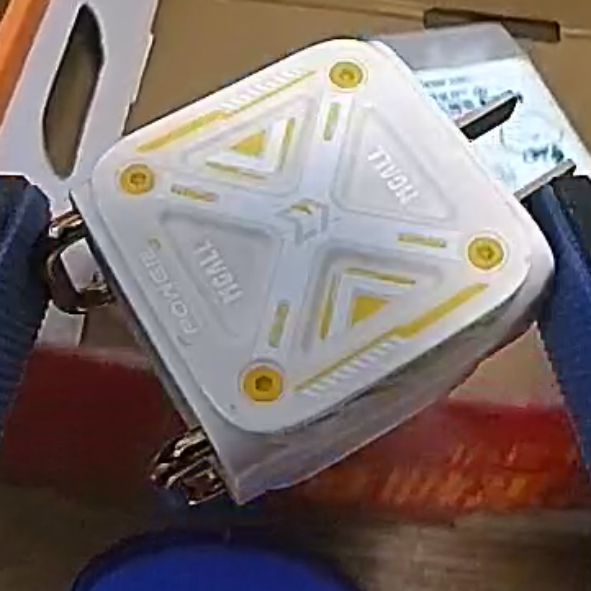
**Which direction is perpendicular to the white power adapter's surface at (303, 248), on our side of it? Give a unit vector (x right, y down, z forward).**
x=0.01, y=-0.34, z=-0.94

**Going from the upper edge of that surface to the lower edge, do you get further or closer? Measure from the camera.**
closer

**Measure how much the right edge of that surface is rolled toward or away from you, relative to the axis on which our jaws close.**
toward me by 1°

